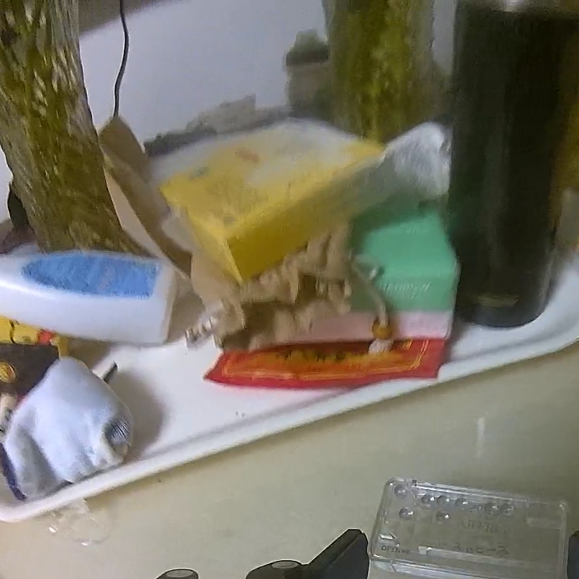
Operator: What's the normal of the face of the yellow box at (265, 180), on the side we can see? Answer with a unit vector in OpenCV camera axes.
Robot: [-0.27, -0.74, -0.61]
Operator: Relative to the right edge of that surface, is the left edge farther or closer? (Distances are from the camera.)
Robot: Farther
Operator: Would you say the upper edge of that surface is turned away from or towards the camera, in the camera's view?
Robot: Away from the camera
